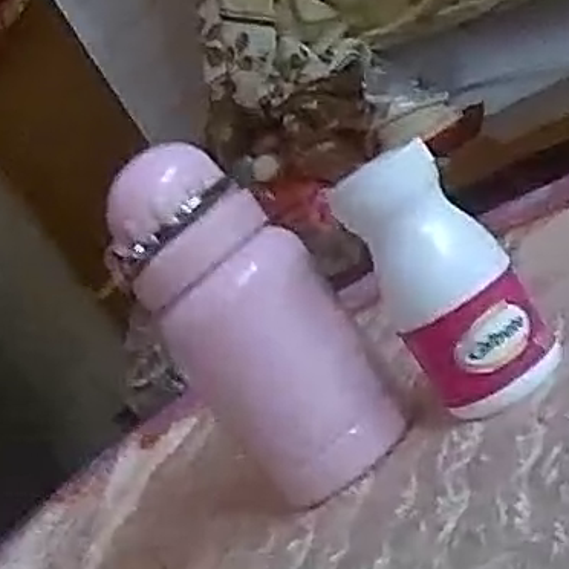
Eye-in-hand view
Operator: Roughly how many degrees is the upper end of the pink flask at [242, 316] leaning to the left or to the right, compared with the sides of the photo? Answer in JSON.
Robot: {"direction": "left", "degrees": 35}
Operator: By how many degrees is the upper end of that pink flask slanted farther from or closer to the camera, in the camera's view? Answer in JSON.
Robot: {"direction": "closer", "degrees": 4}
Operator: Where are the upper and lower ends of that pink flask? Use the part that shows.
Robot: [134, 157] and [359, 476]
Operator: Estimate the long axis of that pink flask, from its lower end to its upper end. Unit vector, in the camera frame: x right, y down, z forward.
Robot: [-0.58, -0.81, -0.06]
